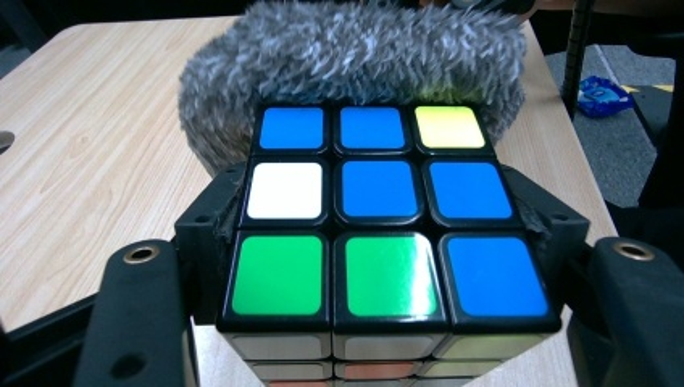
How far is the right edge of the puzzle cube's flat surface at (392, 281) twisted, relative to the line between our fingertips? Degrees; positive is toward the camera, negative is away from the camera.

0

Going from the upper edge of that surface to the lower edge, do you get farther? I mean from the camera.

no

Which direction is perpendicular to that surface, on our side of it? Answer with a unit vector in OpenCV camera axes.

x=0.00, y=-0.58, z=-0.82

